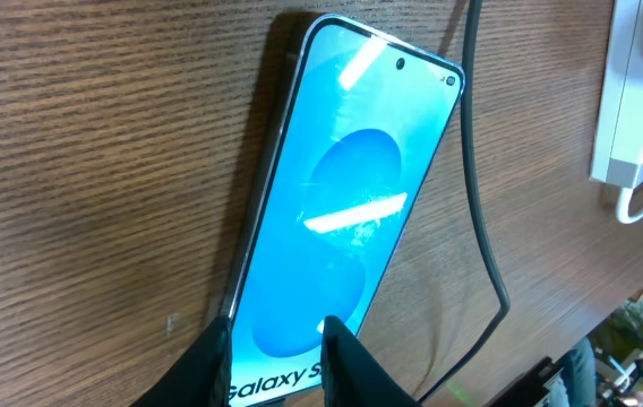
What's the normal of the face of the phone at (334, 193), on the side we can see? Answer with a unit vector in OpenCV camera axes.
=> [0.54, 0.44, -0.72]
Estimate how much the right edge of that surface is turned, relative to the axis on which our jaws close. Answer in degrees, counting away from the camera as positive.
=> 28
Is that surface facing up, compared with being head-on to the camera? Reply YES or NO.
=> NO
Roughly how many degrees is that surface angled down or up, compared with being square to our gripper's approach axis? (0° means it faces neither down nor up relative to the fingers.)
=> down by 3°
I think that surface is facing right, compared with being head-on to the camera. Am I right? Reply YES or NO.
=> YES
